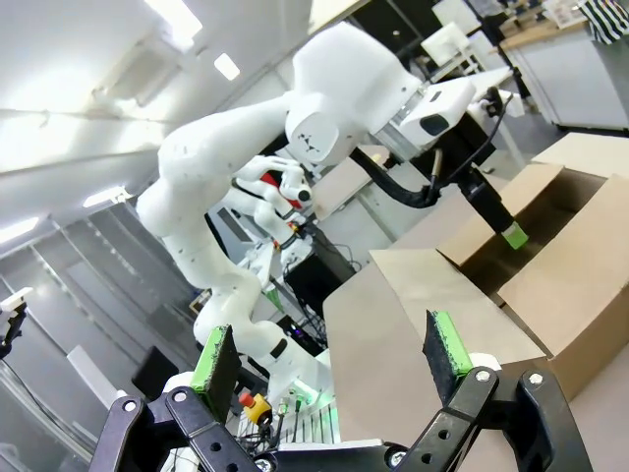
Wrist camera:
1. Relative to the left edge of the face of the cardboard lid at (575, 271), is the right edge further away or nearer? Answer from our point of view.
Nearer
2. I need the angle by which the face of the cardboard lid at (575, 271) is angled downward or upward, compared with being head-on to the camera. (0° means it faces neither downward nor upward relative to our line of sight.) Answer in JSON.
{"direction": "up", "degrees": 39}
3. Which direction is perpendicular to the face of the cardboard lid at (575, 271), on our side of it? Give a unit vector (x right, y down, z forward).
[-0.66, -0.67, -0.35]
